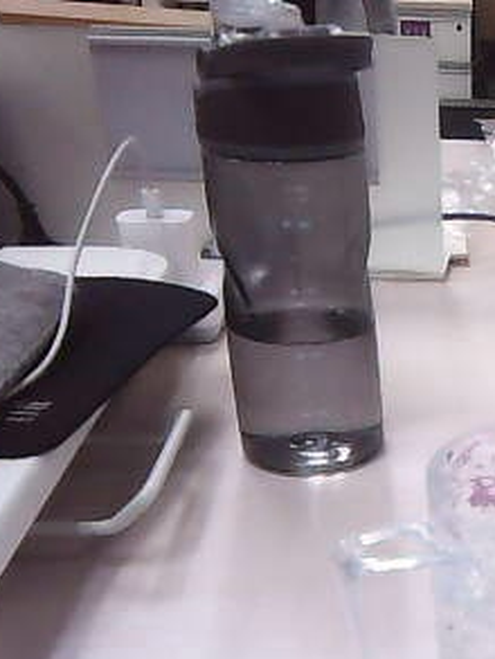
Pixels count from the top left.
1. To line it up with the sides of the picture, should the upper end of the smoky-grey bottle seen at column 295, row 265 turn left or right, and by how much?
Turn it 8° right
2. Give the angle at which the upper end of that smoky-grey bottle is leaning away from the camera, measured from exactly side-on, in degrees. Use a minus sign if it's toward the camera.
-18
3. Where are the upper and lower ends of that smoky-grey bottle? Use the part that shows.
column 264, row 30 and column 323, row 473
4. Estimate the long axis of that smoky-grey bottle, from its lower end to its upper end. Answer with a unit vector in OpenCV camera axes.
(-0.12, -0.93, -0.35)
